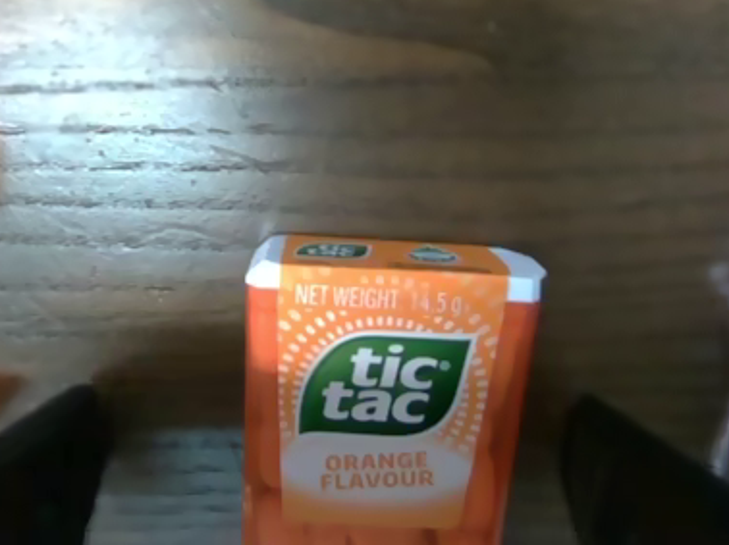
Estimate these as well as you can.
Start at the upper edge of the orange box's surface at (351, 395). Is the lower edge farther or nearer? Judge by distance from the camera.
Farther
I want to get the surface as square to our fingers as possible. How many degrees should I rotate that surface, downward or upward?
Turn it 17 deg down
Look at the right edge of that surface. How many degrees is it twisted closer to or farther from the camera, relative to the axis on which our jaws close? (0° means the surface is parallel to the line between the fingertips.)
4 deg farther
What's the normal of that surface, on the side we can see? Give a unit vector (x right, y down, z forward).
x=0.07, y=0.29, z=-0.96
